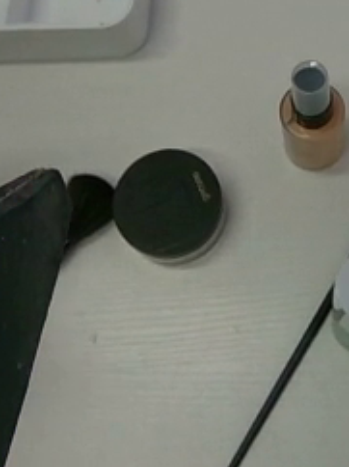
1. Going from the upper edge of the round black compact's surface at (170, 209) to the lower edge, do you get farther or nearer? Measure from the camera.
nearer
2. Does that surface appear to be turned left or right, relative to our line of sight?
left
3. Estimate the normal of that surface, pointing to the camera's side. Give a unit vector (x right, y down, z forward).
(-0.20, -0.14, -0.97)
